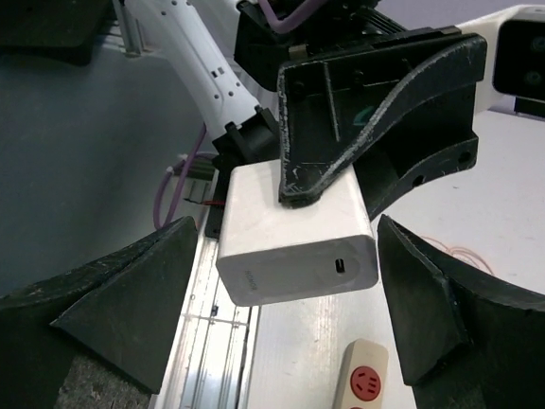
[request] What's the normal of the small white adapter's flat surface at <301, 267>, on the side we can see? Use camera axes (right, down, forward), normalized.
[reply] [-0.02, 0.57, -0.82]
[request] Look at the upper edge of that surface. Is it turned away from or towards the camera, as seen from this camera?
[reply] Towards
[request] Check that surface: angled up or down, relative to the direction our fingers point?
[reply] Up
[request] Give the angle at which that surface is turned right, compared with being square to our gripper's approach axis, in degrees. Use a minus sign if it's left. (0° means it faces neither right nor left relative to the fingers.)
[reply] 3
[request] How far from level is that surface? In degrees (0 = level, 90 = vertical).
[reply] 65 deg
